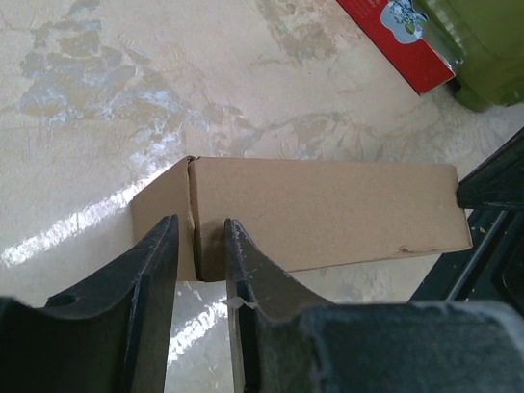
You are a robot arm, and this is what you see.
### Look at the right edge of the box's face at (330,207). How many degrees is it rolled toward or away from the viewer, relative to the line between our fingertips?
26 degrees away from the viewer

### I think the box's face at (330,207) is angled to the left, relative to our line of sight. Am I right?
No

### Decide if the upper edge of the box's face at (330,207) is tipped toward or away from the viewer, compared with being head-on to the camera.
Away from the viewer

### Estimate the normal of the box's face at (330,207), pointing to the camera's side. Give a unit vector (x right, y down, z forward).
x=0.53, y=-0.21, z=-0.82

